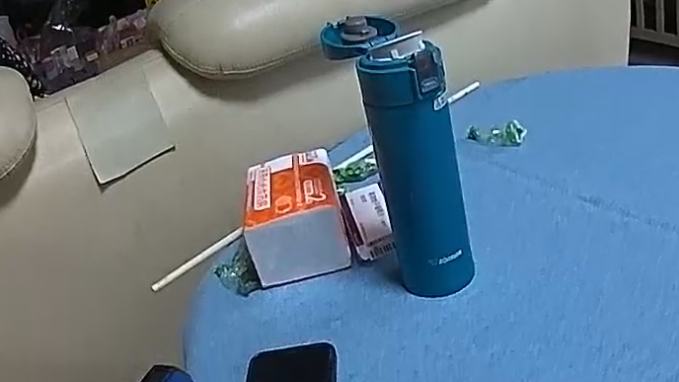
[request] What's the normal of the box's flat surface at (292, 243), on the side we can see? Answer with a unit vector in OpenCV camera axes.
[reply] x=0.08, y=0.44, z=-0.89
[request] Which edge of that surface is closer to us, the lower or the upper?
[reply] upper
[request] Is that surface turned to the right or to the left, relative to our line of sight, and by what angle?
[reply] right by 1°
